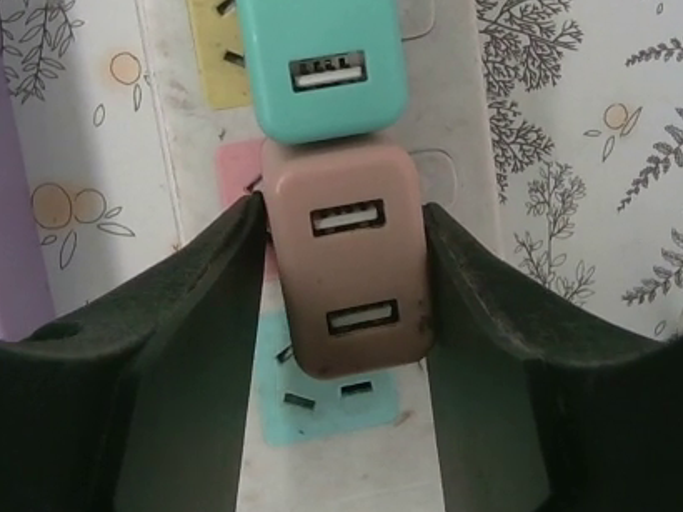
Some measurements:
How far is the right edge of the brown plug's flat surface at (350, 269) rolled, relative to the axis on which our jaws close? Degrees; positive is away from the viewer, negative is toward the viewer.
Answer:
6
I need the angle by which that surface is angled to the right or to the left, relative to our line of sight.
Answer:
to the right by 7 degrees
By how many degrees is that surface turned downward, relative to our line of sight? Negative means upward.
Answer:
21
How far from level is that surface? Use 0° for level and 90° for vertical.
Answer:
2 degrees
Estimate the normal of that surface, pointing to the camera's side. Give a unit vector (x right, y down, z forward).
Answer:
[0.10, 0.34, -0.94]
